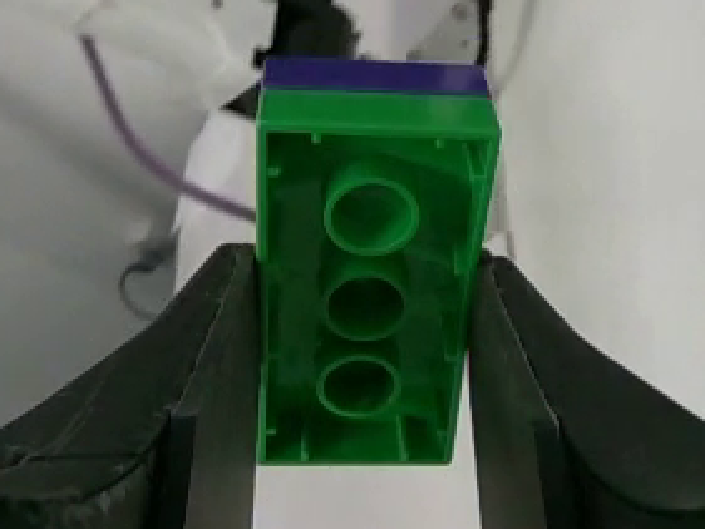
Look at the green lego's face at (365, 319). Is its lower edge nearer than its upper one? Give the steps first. Normal (right, down, forward): x=0.03, y=0.50, z=-0.86
Result: no
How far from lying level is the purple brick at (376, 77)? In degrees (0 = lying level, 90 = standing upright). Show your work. Ends: right (488, 81); left (264, 72)
Axis, left to right (right, down, forward): x=1.00, y=0.04, z=0.00
Up: x=-0.87, y=-0.24, z=-0.43
Result: 62 deg
